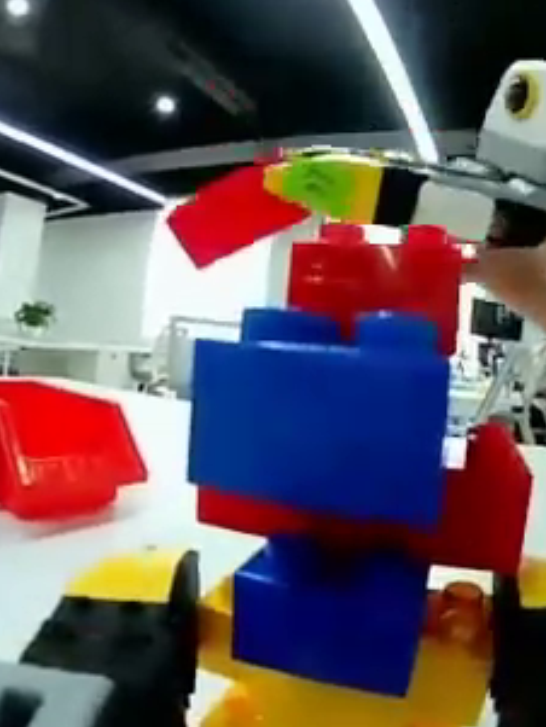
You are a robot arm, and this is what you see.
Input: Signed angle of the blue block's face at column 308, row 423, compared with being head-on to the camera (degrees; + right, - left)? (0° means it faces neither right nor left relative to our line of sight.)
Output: -20
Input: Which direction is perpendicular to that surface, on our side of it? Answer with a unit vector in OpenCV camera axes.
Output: [-0.41, 0.01, -0.91]
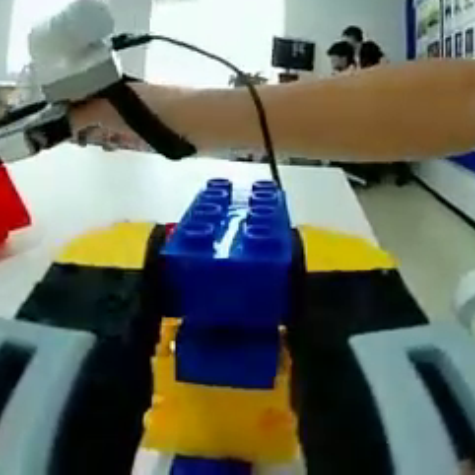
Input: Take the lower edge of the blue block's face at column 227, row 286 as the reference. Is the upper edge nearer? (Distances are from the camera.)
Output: yes
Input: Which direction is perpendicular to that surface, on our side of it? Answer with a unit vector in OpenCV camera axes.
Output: [-0.11, 0.50, -0.86]
